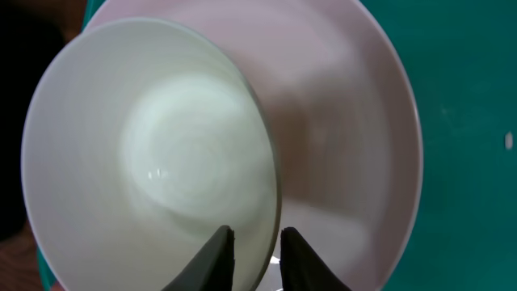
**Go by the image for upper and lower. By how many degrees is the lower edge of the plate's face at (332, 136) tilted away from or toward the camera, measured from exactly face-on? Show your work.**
Normal (right, down, forward): (-0.38, 0.06, -0.92)
Result: Away by 1°.

